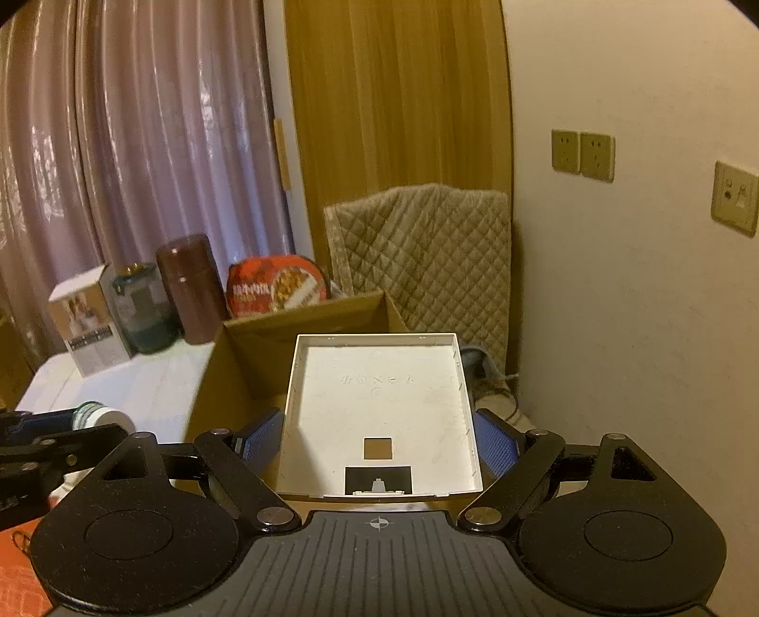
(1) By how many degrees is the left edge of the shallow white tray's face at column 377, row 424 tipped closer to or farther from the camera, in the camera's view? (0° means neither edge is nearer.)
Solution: 0°
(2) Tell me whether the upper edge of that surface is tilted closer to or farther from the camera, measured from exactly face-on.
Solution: farther
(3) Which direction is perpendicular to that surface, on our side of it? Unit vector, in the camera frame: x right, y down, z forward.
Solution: [0.01, -0.74, -0.67]
